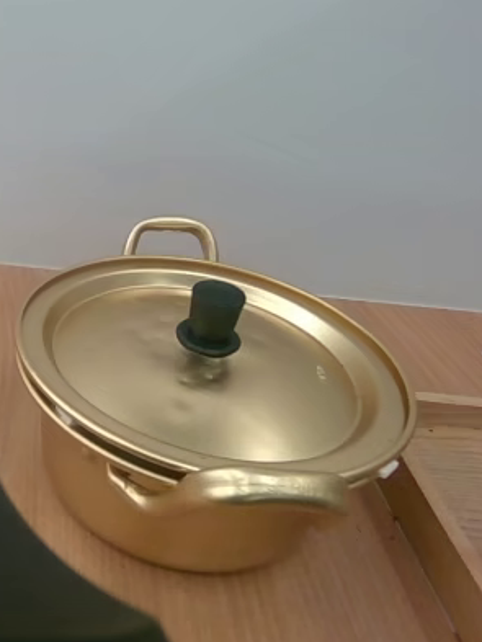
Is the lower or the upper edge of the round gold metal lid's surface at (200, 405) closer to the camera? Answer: Lower
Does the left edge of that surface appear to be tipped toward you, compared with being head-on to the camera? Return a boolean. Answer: True
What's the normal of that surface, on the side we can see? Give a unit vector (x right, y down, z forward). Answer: (0.25, -0.85, -0.47)
